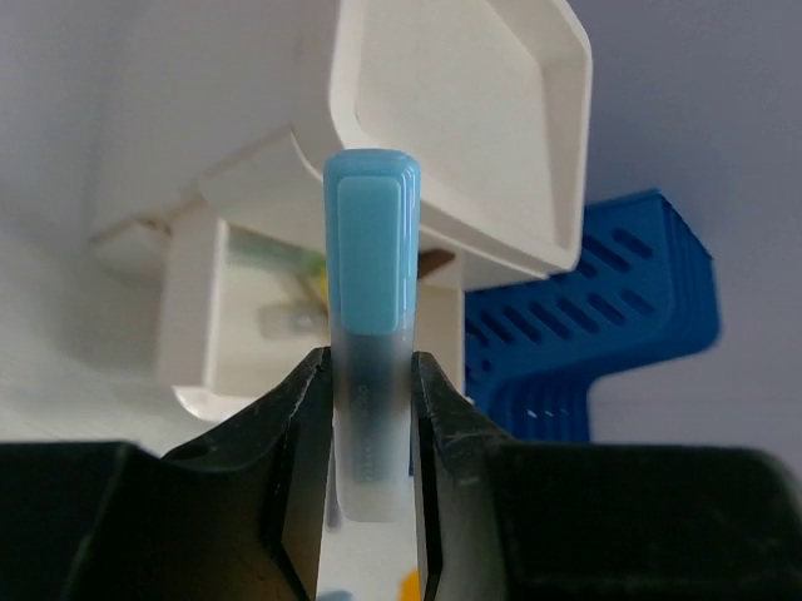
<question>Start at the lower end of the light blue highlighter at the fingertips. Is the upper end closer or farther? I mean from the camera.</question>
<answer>Closer</answer>
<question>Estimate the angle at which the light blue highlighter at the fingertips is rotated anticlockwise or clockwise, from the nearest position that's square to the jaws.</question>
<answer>0 deg</answer>
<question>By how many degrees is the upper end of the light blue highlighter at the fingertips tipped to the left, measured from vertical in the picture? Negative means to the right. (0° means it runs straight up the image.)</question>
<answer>1</answer>
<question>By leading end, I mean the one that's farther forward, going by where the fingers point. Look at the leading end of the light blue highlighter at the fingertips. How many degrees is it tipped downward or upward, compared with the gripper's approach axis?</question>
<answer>64 deg up</answer>
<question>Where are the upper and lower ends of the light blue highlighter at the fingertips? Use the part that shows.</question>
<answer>x=371, y=149 and x=376, y=521</answer>
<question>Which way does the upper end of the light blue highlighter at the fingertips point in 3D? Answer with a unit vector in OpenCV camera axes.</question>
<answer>x=0.01, y=-0.91, z=-0.40</answer>
